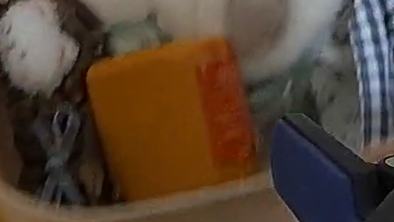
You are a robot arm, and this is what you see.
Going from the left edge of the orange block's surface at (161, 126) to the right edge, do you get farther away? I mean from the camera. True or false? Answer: False.
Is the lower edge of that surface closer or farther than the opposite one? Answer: Farther.
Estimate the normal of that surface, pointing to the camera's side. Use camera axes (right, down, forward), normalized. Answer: x=-0.28, y=0.21, z=-0.94
